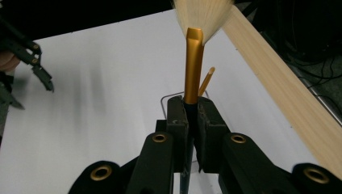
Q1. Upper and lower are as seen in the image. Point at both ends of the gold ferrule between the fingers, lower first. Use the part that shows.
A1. (190, 103) and (196, 27)

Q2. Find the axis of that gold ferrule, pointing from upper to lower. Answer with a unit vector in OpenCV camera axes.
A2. x=-0.02, y=0.88, z=0.47

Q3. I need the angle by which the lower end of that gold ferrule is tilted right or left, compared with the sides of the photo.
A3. 5 degrees left

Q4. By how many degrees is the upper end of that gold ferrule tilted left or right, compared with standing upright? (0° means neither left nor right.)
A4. 1 degree left

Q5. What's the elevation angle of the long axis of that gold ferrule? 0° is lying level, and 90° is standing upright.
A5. 59 degrees

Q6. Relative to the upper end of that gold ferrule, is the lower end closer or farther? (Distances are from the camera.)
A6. farther

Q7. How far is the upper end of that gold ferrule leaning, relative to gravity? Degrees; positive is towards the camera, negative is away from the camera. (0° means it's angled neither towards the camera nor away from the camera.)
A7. -31

